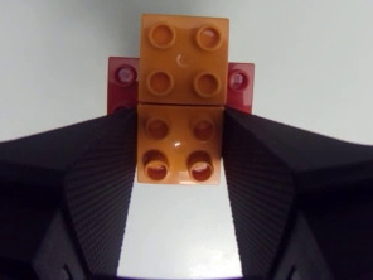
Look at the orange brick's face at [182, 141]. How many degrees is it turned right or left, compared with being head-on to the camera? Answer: left by 1°
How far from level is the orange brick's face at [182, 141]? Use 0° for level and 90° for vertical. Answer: 9°
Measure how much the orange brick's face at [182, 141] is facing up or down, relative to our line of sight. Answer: down by 18°
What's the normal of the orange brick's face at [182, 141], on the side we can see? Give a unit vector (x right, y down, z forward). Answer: [0.00, 0.30, -0.95]
